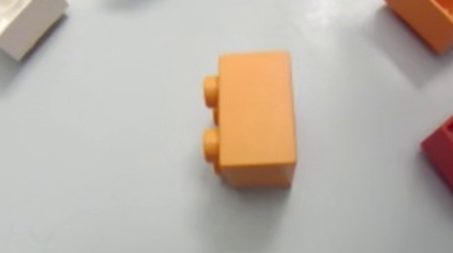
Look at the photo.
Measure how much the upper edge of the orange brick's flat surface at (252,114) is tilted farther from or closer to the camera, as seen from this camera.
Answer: Farther by 20 deg
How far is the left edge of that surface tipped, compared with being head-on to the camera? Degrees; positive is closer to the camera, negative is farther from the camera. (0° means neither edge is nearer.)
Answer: -3
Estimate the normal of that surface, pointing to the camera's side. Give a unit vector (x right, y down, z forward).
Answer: x=-0.11, y=-0.31, z=-0.94
